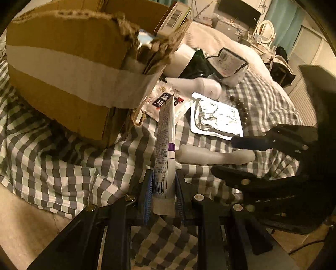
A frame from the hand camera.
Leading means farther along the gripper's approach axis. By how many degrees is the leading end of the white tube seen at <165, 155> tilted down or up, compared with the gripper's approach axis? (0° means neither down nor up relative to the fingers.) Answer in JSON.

{"direction": "up", "degrees": 56}

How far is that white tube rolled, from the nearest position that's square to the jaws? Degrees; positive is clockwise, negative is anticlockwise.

2

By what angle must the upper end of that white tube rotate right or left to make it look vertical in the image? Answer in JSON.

{"turn": "left", "degrees": 2}

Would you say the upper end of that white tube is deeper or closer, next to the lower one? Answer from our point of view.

deeper

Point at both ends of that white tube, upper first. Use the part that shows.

<167, 95> and <162, 215>

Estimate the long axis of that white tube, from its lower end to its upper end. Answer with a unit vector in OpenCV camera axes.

[0.03, -0.93, 0.36]

